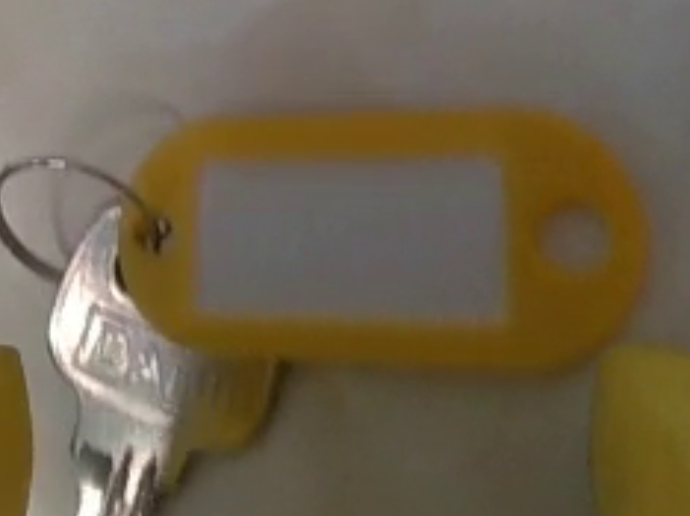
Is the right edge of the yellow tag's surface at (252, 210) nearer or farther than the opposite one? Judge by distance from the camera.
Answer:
Nearer.
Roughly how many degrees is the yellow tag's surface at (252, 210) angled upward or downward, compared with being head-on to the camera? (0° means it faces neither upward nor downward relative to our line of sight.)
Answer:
Up by 4°.
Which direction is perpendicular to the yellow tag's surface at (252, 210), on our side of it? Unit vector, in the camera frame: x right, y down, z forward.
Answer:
x=-0.37, y=-0.02, z=-0.93
